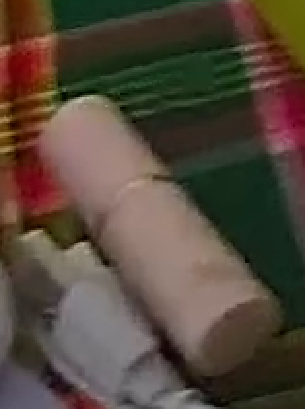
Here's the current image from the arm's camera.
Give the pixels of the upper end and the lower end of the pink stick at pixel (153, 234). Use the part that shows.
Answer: (61, 104) and (250, 359)
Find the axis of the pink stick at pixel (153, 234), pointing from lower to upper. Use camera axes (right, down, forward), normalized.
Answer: x=-0.49, y=-0.64, z=0.59
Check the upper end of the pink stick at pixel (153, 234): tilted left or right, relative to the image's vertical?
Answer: Left.
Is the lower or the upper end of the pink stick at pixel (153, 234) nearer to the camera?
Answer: The lower end.
